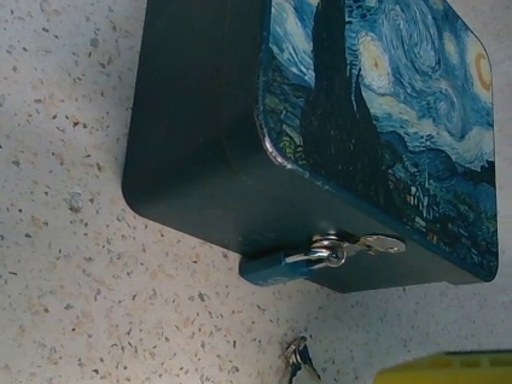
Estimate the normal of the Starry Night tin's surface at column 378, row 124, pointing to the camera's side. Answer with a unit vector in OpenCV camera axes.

x=0.75, y=-0.25, z=-0.62

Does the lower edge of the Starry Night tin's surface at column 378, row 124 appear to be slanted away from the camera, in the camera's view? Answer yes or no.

no

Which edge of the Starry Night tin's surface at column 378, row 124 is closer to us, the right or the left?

the left edge

